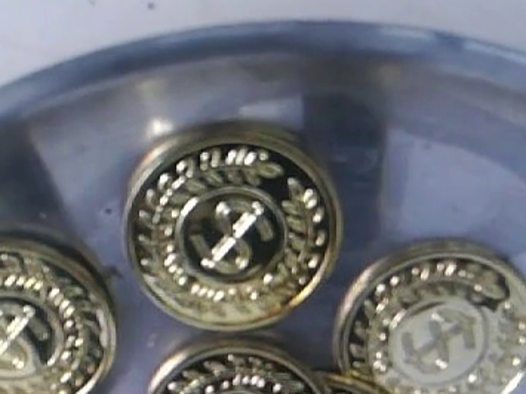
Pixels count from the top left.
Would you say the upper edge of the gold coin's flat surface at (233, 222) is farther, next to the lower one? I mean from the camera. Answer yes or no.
No.
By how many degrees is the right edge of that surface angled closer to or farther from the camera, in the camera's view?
Farther from the camera by 3°.
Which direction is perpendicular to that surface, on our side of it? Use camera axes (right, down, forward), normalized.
[0.08, 0.30, -0.95]
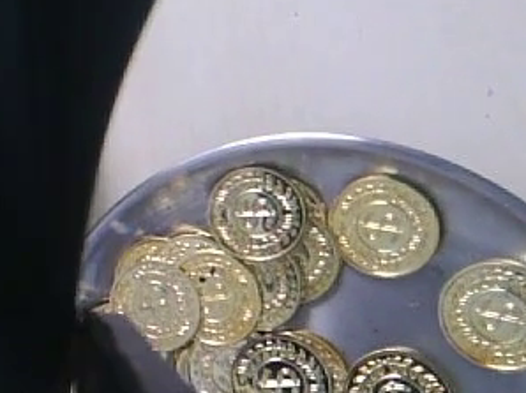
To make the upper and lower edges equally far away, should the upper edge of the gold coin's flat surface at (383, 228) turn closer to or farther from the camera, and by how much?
Turn it farther from the camera by 5°.
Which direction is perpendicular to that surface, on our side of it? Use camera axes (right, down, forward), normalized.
[-0.21, 0.05, -0.98]
